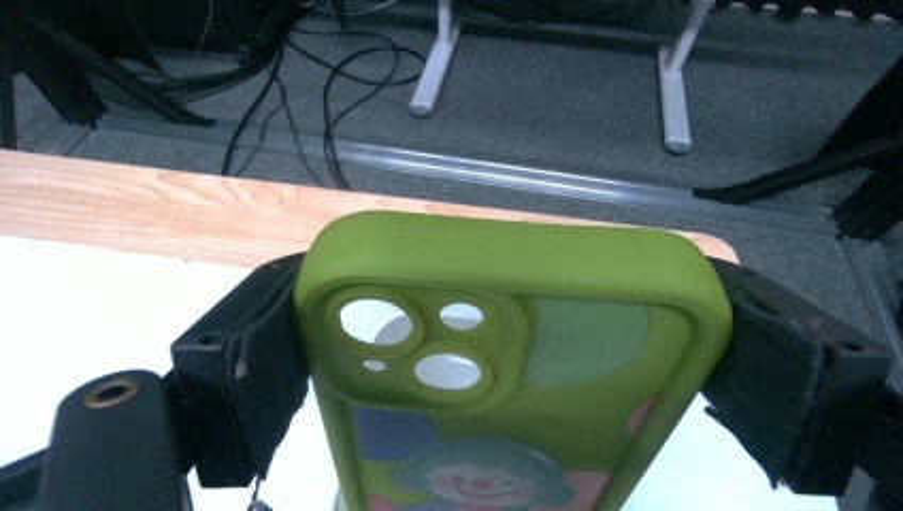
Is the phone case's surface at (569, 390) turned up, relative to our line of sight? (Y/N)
N
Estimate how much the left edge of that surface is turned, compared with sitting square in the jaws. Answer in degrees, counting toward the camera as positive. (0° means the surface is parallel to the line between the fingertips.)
-3
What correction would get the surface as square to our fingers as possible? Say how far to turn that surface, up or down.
turn it 18° up
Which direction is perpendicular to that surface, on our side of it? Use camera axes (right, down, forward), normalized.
[-0.05, 0.59, -0.81]
